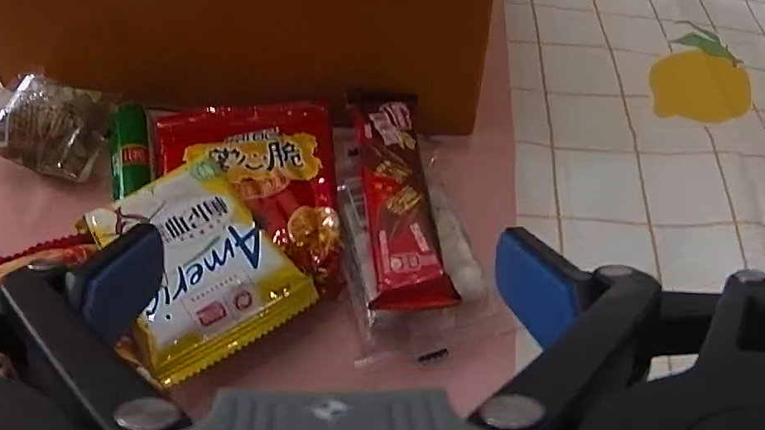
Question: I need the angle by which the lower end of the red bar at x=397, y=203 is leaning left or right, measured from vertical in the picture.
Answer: 9 degrees right

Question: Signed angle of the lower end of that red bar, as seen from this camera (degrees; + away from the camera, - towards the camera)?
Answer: -41

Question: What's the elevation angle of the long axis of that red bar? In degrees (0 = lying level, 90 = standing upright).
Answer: 1 degree

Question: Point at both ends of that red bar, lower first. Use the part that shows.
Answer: x=415, y=312 and x=378, y=93

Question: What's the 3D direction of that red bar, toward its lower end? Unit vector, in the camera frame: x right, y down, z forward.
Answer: (0.11, 0.78, -0.62)

